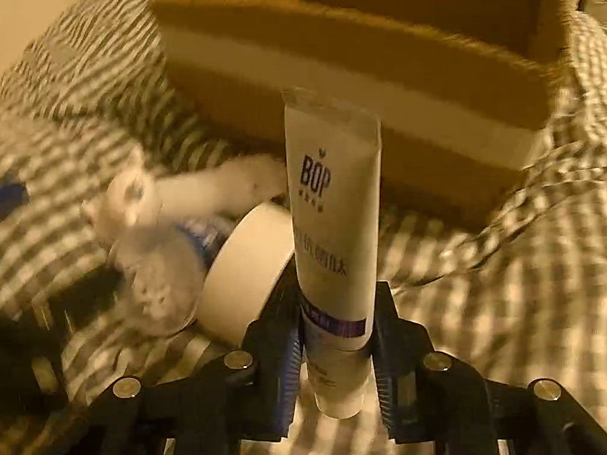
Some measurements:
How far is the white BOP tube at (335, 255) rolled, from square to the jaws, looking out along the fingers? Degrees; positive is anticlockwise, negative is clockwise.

2

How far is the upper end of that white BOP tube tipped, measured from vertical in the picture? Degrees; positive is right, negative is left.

-2

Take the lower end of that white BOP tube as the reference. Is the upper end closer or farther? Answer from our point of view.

closer

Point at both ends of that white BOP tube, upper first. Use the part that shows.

(329, 89) and (341, 419)

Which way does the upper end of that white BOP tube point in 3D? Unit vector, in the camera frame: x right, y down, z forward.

[-0.07, -0.86, -0.50]

